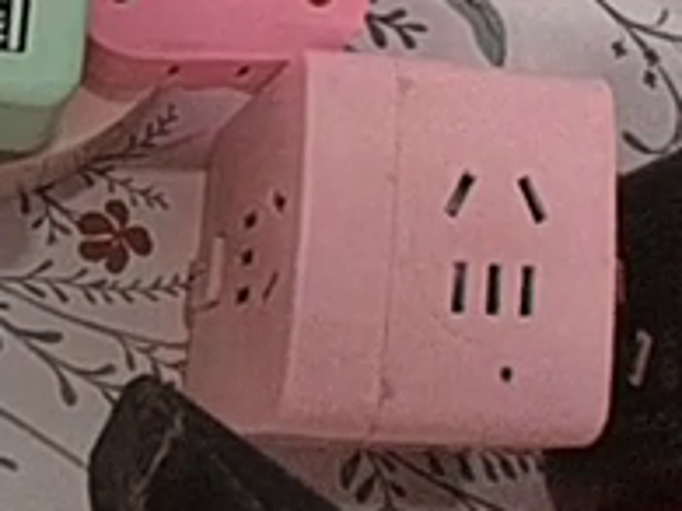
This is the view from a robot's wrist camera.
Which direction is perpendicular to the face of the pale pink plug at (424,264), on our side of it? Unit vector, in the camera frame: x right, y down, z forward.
[0.36, -0.16, -0.92]
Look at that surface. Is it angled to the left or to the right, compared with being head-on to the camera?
Right
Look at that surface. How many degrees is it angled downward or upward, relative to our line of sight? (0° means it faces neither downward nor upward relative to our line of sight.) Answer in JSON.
{"direction": "up", "degrees": 10}
